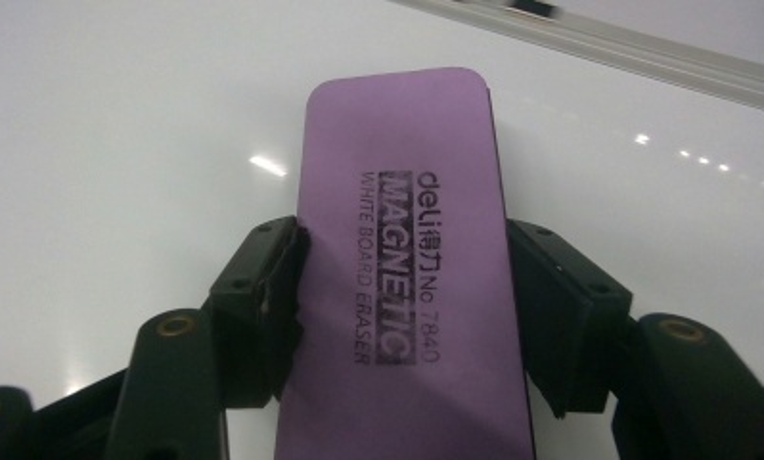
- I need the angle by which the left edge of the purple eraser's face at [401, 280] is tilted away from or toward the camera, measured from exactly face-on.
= 4 degrees away from the camera
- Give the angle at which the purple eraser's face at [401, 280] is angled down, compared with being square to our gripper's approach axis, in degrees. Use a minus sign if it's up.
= -37
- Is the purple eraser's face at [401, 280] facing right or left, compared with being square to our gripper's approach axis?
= left
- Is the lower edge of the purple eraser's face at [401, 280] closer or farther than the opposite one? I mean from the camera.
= closer
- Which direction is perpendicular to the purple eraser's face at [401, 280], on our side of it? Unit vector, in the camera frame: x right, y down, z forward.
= [-0.11, -0.34, -0.93]
